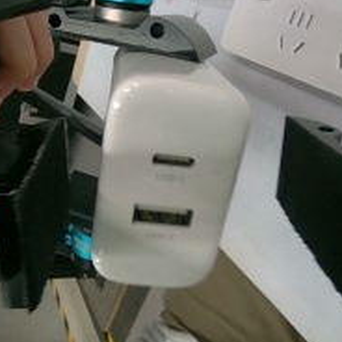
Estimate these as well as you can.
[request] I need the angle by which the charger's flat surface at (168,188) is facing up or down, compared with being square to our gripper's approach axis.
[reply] down by 2°
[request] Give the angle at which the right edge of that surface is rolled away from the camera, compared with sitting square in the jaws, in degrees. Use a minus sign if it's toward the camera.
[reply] -5
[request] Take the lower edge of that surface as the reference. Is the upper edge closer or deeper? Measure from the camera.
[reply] closer
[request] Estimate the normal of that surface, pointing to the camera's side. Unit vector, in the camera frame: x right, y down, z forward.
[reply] [0.00, 0.37, -0.93]
